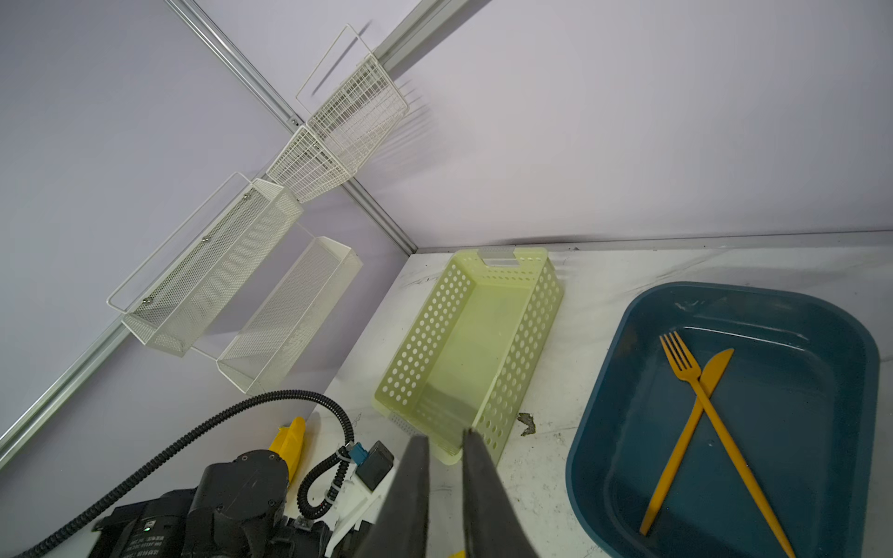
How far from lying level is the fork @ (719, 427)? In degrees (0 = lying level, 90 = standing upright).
1 degree.
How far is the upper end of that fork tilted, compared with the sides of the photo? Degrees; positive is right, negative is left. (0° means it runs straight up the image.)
-29
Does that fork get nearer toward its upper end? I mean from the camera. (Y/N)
N
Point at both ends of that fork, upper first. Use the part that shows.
(667, 333) and (793, 557)
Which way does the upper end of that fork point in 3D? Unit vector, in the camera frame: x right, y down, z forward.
(0.04, -0.69, 0.72)
